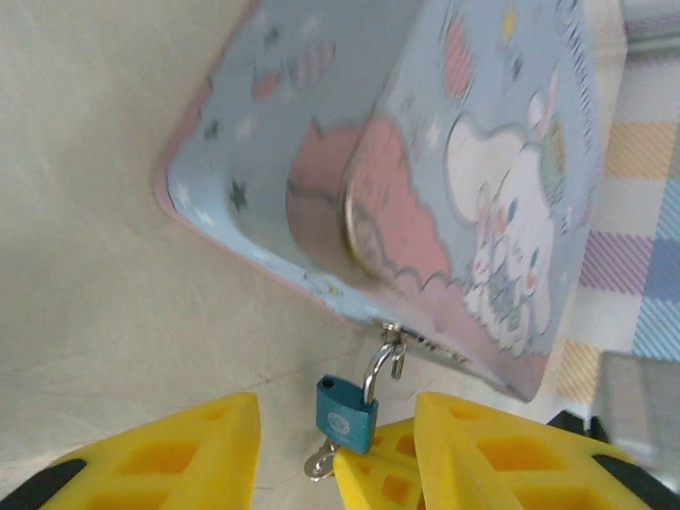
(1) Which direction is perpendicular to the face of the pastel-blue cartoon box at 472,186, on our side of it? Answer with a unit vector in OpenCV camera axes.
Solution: x=0.74, y=0.19, z=-0.64
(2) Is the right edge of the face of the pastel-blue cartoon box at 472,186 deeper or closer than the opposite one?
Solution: Deeper.
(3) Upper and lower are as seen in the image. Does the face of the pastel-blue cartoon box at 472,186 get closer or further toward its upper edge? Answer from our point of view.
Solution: Closer.
